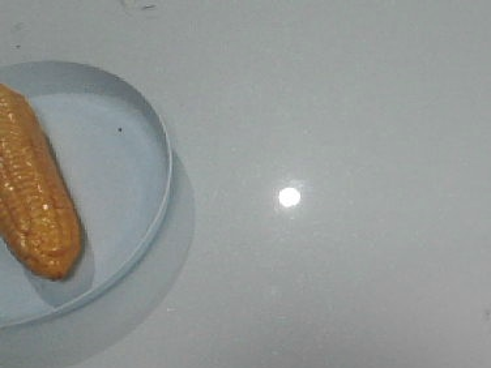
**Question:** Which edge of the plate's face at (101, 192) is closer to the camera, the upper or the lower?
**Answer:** The lower edge.

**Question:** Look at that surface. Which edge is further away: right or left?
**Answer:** The left edge.

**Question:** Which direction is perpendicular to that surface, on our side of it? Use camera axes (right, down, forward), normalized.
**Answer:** [-0.23, -0.52, -0.82]

